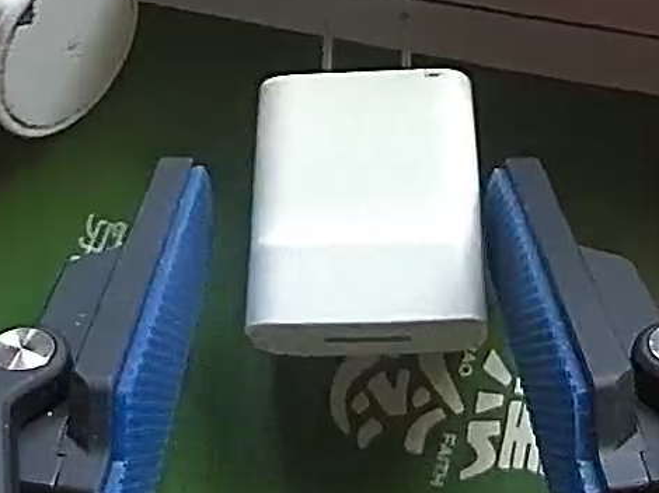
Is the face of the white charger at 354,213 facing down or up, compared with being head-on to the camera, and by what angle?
Up by 21 degrees.
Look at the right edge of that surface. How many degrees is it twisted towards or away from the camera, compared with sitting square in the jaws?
Towards by 4 degrees.
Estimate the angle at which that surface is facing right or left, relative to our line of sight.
Left by 4 degrees.
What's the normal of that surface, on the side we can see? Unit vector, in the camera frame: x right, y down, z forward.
x=-0.08, y=-0.32, z=-0.94
